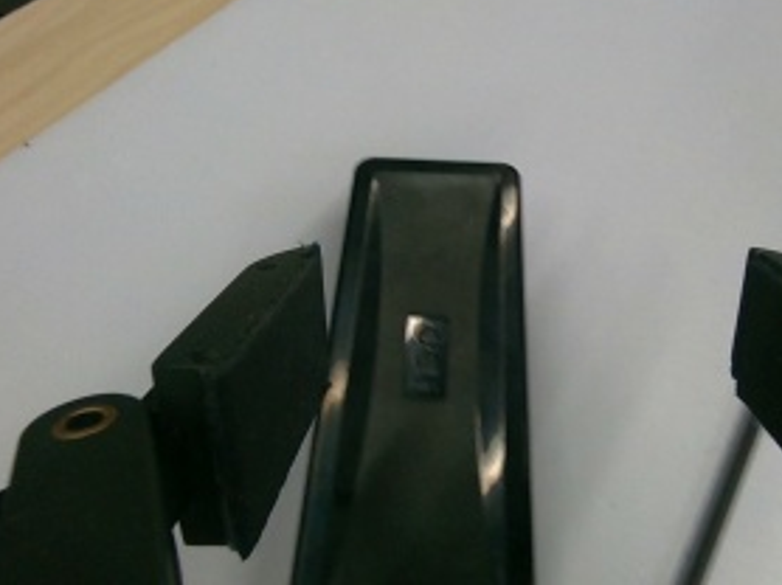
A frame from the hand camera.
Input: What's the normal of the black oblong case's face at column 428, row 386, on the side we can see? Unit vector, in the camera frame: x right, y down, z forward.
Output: (-0.06, -0.46, -0.89)
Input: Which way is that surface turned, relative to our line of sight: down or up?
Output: Up.
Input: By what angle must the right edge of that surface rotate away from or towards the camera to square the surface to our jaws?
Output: Turn it 3° towards the camera.
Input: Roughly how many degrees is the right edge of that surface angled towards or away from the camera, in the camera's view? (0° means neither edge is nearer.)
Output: 1° towards the camera.
